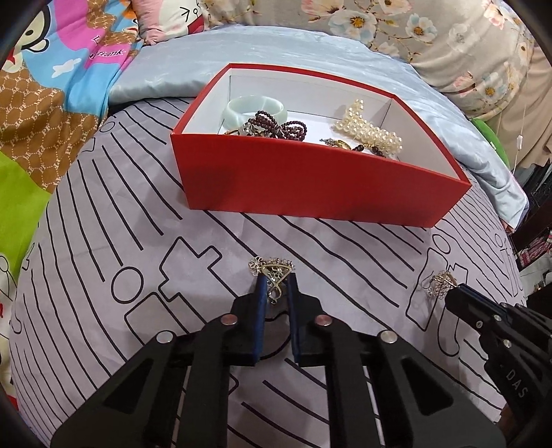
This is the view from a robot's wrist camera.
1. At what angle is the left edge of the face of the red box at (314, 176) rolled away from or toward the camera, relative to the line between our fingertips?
0°
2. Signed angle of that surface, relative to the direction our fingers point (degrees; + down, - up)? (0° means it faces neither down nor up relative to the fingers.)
41
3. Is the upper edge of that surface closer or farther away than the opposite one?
closer
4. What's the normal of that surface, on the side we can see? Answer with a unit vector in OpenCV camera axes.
[0.00, 0.83, -0.55]
